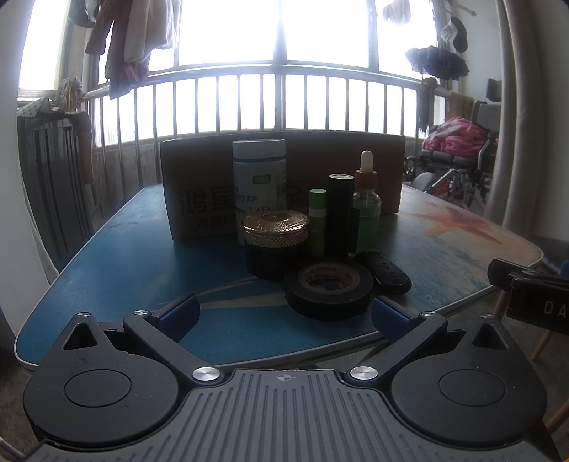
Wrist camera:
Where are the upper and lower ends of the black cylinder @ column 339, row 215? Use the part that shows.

column 342, row 174 and column 336, row 256

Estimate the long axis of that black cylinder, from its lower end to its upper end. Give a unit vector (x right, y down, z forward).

[0.01, -0.95, -0.30]

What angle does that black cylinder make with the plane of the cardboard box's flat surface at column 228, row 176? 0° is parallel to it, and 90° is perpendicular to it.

4°.

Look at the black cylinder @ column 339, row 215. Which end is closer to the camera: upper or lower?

Upper.

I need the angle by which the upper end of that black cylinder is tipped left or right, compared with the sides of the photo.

Right by 4°.

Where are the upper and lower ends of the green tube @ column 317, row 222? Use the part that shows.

column 318, row 188 and column 316, row 256

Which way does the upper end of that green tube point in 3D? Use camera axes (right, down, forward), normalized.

[-0.01, -0.98, -0.20]

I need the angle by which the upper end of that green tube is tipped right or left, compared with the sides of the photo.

Right by 1°.

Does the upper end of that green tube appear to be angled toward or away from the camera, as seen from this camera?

Toward.

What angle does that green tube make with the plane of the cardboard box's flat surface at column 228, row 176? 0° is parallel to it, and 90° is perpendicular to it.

10°.

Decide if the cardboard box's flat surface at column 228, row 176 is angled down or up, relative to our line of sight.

Down.

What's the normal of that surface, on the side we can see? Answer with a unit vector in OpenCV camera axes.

[0.27, 0.35, -0.90]

